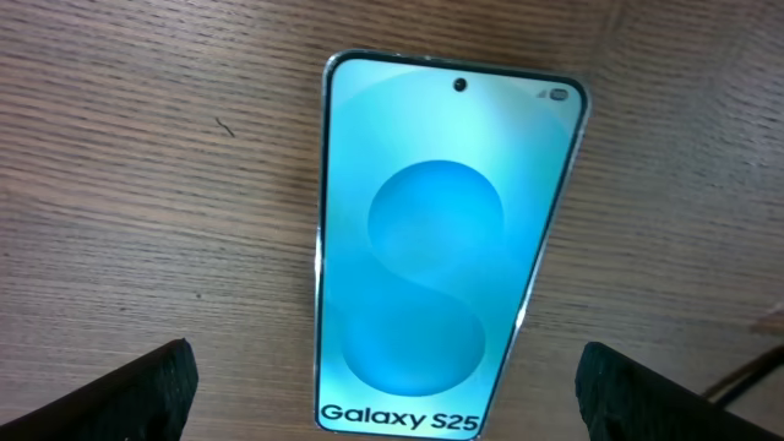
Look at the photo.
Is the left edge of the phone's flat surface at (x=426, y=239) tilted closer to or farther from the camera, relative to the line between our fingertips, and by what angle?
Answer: 0 degrees
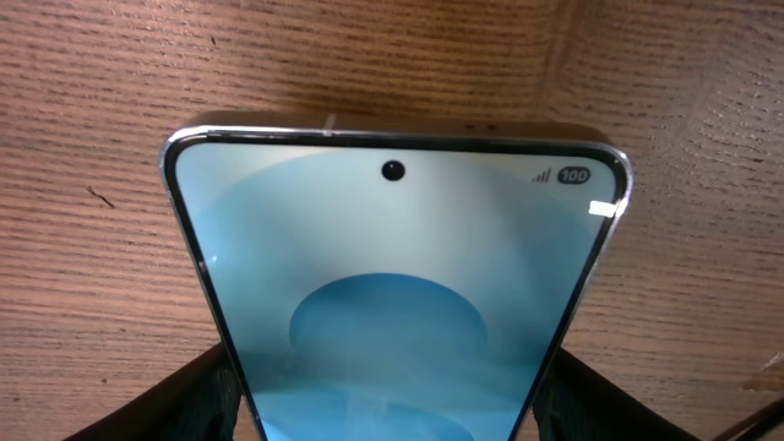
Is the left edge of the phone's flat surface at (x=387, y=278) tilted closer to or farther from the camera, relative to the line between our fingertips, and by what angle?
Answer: Farther by 1 degree
